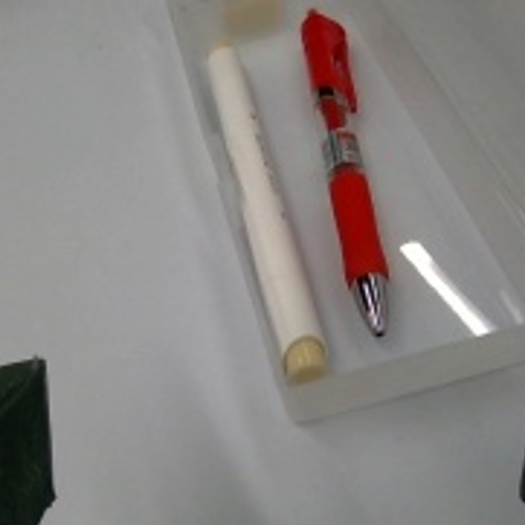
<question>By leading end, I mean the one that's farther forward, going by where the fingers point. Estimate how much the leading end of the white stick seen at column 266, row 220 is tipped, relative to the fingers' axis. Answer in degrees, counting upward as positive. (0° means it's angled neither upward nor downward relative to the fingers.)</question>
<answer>38</answer>
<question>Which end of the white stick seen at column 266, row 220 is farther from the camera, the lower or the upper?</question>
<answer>The upper end.</answer>
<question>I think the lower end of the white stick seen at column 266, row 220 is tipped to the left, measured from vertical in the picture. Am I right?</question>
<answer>No.</answer>
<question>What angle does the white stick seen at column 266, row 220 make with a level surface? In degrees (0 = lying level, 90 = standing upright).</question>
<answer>0°.</answer>
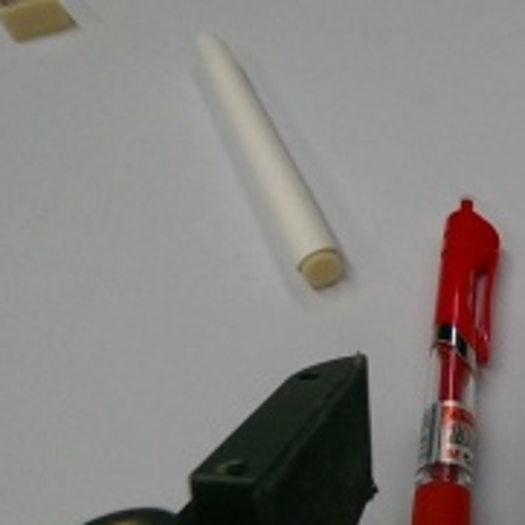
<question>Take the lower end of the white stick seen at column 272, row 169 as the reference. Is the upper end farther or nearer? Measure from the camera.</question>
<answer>Farther.</answer>
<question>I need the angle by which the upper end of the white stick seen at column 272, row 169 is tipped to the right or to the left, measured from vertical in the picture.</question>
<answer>To the left by 27°.</answer>
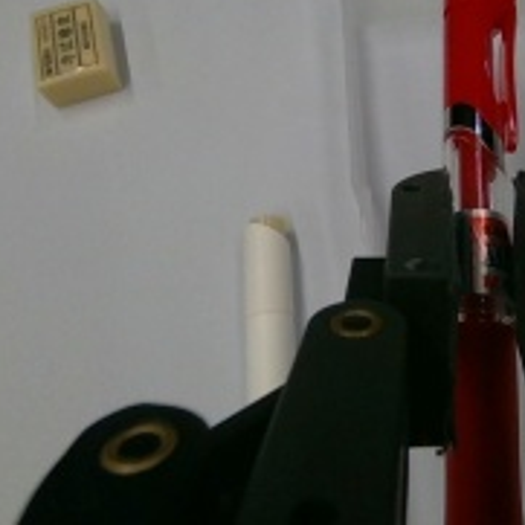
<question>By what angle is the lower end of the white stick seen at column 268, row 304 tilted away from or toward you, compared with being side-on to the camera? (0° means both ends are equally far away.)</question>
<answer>Toward me by 12°.</answer>
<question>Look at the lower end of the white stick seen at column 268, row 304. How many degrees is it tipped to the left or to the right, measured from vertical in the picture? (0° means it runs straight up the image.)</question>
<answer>To the right by 1°.</answer>
